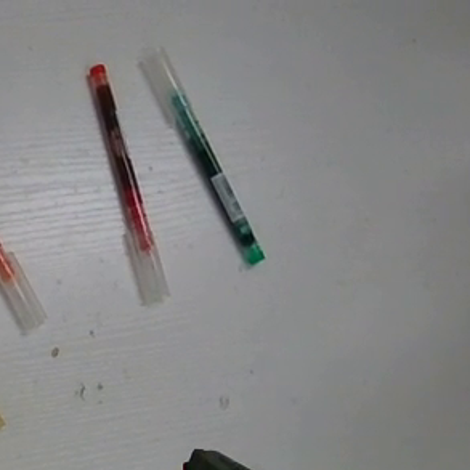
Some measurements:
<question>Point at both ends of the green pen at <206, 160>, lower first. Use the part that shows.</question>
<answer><259, 262> and <148, 52></answer>
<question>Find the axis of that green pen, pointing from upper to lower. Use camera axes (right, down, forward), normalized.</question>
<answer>[0.47, 0.88, -0.07]</answer>
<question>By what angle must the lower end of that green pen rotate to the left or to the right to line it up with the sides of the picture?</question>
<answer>Turn it left by 28 deg.</answer>
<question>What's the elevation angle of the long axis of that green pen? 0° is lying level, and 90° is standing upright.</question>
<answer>4 deg.</answer>
